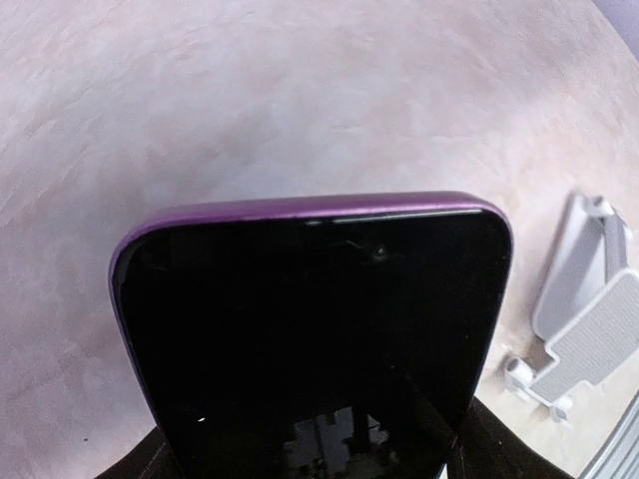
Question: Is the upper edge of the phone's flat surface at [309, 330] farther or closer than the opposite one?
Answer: Closer

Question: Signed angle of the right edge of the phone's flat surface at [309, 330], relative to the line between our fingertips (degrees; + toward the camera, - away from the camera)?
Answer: -8

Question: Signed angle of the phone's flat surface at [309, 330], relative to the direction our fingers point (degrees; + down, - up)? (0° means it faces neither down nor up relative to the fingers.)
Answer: -5

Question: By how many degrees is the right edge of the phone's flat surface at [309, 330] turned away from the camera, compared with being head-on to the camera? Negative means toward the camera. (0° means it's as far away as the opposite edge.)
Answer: 7

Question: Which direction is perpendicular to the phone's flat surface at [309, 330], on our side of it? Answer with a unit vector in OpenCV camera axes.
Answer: x=0.13, y=0.35, z=-0.93

